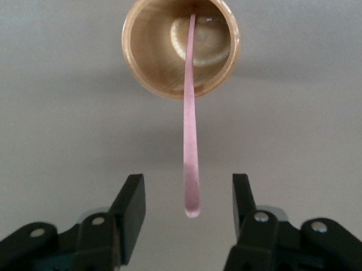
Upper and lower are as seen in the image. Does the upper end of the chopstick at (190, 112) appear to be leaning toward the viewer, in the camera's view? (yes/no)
no
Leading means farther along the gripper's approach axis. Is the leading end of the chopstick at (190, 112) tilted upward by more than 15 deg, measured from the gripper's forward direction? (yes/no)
yes
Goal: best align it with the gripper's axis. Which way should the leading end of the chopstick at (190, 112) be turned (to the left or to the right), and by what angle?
turn it right by 3 deg
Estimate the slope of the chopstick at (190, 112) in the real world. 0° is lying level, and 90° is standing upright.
60 deg
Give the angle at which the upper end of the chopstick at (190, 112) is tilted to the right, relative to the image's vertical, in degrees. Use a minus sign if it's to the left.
-1
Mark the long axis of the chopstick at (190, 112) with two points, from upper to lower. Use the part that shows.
(188, 14) and (191, 217)
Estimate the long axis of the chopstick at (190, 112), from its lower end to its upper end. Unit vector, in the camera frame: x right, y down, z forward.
(0.01, -0.75, 0.66)
